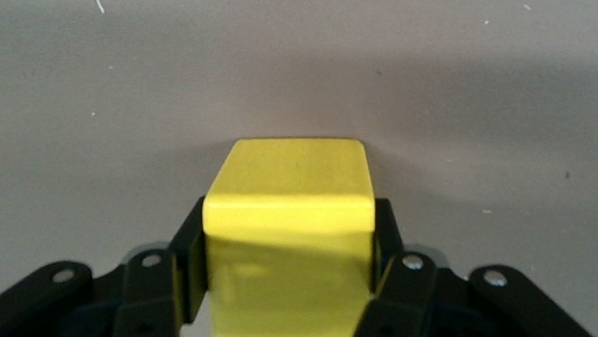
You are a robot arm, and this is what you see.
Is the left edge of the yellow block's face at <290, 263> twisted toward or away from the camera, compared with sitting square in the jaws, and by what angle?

Away from the camera by 1°

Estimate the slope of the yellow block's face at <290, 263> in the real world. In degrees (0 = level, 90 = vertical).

2°

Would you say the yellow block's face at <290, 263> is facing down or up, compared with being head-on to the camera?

Down

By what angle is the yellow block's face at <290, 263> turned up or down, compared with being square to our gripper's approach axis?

Down by 2°

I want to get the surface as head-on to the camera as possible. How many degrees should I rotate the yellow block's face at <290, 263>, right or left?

Turn it right by 5°

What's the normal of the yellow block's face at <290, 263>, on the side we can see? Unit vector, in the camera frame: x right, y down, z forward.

[-0.06, 0.38, -0.92]

